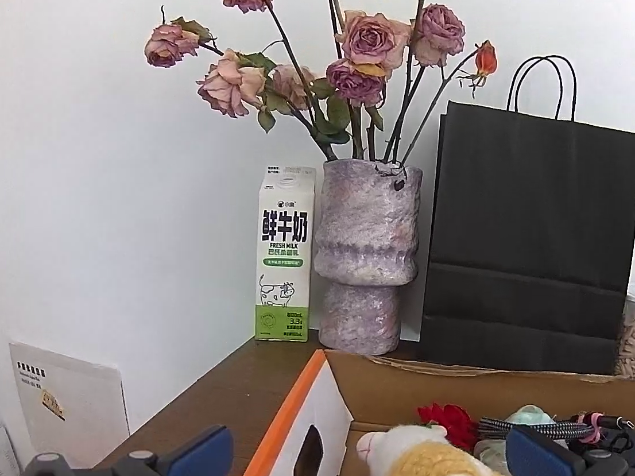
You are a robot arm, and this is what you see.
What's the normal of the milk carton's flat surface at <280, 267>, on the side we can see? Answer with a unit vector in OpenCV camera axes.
[-0.03, 0.07, -1.00]
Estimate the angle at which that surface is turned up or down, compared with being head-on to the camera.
down by 8°
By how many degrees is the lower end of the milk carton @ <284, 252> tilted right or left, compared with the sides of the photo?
left by 1°
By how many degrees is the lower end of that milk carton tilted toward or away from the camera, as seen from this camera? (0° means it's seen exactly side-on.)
away by 6°
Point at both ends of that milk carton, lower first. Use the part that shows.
<283, 340> and <287, 166>
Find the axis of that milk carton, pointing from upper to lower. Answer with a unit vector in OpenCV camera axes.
[-0.04, 1.00, 0.07]
